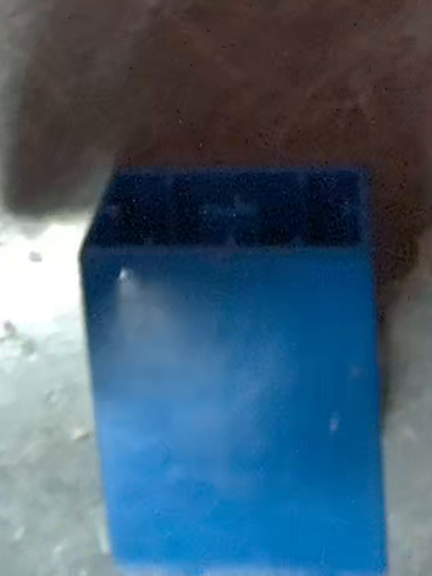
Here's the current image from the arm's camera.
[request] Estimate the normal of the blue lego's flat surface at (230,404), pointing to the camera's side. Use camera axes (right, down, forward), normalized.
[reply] x=-0.15, y=0.61, z=-0.78
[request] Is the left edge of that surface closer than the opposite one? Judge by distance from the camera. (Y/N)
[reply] N
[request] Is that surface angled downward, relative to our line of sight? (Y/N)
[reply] Y
